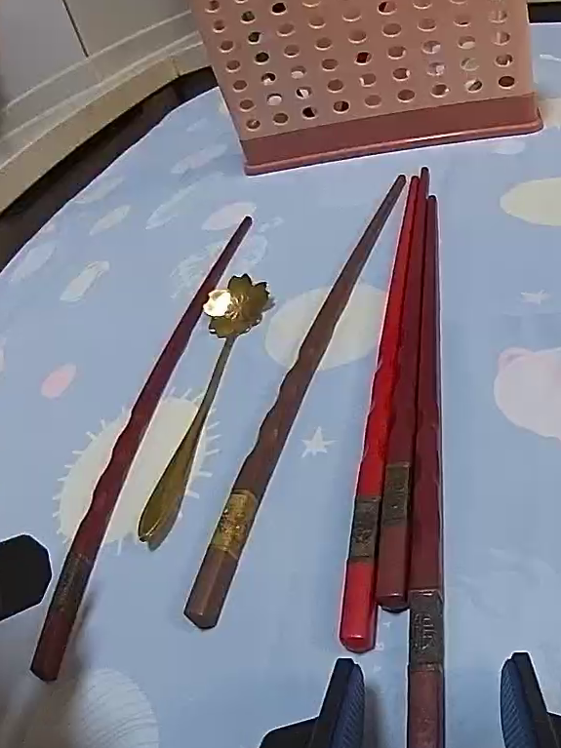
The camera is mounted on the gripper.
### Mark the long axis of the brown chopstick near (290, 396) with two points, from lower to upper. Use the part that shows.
(196, 626) and (403, 176)

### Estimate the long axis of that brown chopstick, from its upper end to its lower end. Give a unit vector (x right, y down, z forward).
(-0.33, 0.68, -0.65)

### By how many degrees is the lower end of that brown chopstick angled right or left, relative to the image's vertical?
left by 25°

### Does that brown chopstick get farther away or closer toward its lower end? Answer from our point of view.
closer

